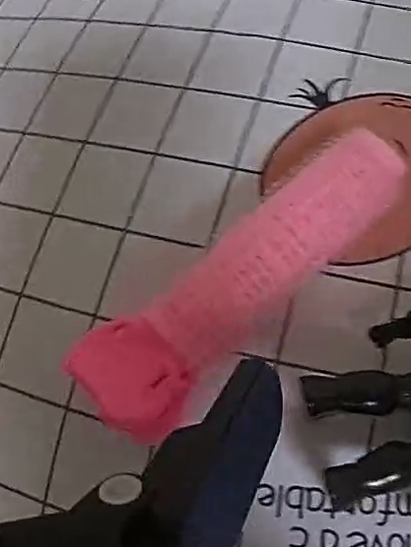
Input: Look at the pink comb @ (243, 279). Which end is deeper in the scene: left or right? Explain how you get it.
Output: Ends: left (98, 414); right (395, 148)
Axis, right to left (right, down, forward): [-0.75, 0.64, -0.18]
Result: Right
